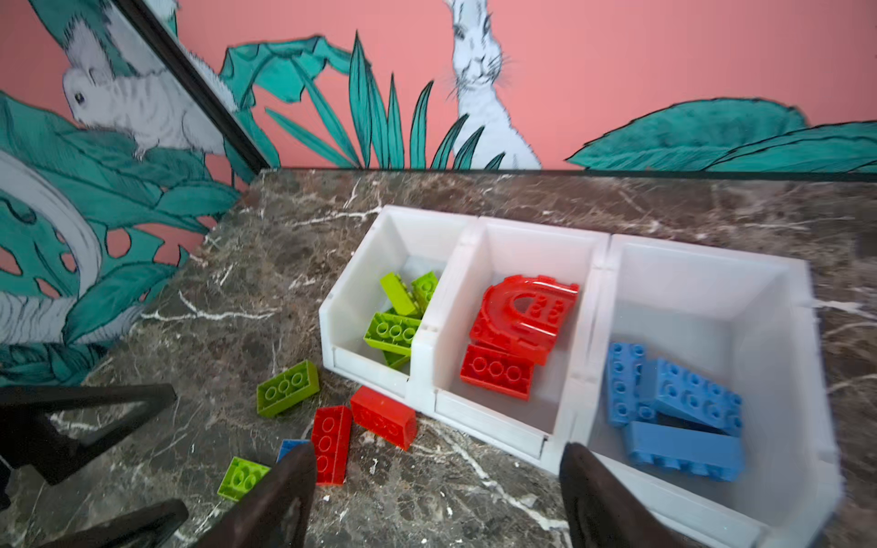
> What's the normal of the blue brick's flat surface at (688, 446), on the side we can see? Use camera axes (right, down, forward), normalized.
[-0.21, -0.52, -0.83]
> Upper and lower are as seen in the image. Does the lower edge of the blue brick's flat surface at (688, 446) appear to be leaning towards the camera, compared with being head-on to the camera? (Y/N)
Y
